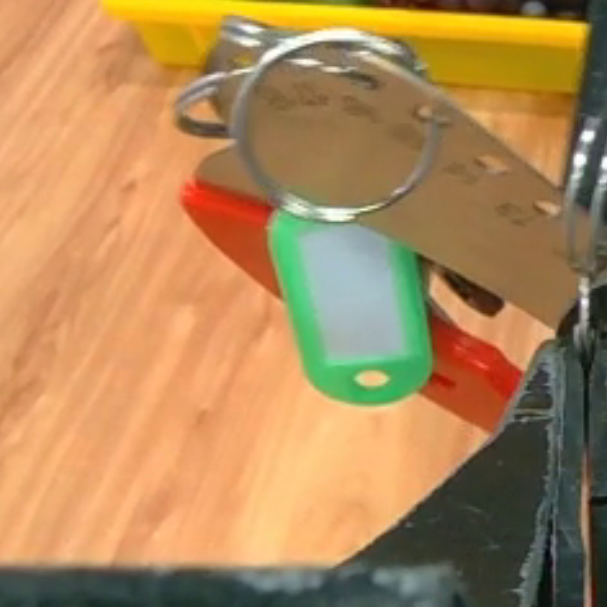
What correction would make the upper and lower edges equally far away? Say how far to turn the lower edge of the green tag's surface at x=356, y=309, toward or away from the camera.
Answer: turn it toward the camera by 37 deg
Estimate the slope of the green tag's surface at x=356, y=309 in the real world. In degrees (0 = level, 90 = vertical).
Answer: 74 deg
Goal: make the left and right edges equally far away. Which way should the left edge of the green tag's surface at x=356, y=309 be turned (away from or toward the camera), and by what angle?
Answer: turn it toward the camera by 3 deg
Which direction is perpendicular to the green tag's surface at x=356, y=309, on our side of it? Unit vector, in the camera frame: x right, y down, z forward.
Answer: x=-0.07, y=0.60, z=-0.80
